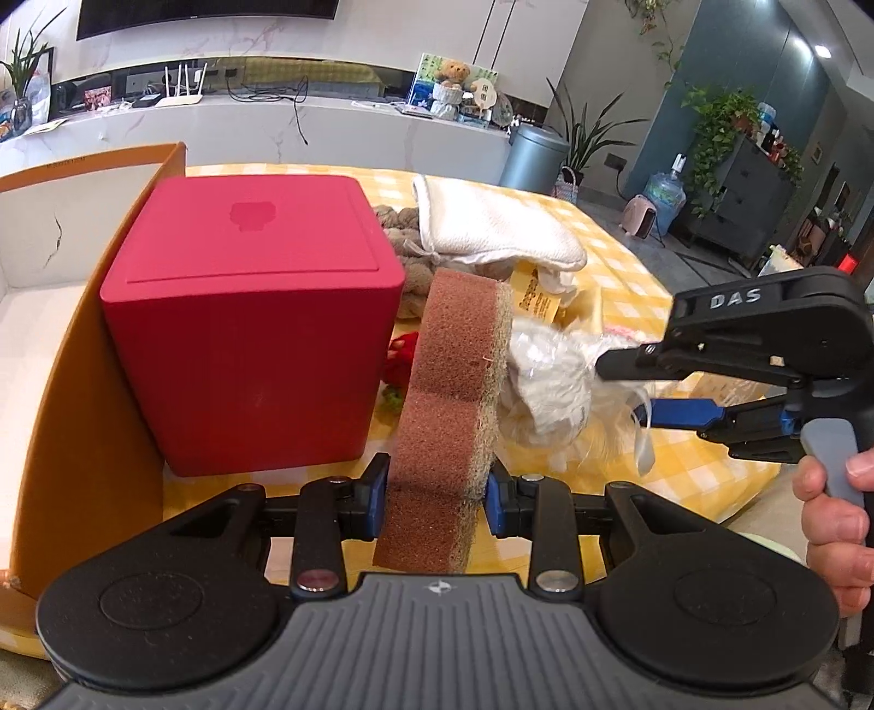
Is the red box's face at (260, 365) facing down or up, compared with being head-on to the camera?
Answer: Down
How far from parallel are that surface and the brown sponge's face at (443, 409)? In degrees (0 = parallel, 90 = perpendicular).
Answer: 60 degrees
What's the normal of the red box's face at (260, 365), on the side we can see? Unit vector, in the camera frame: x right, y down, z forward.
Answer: [0.33, 0.70, -0.63]
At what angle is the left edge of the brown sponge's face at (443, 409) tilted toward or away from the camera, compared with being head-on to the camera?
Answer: Away by 2 degrees
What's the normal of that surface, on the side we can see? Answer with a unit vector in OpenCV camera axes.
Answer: [-0.05, -0.16, -0.99]
